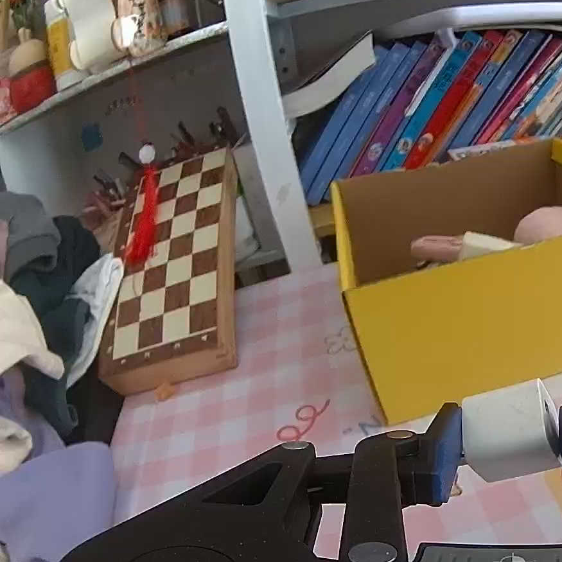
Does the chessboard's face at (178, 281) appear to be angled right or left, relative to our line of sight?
left

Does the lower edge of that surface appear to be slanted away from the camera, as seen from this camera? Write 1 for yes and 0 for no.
0

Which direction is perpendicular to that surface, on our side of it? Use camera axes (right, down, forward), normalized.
(-0.31, -0.55, -0.78)

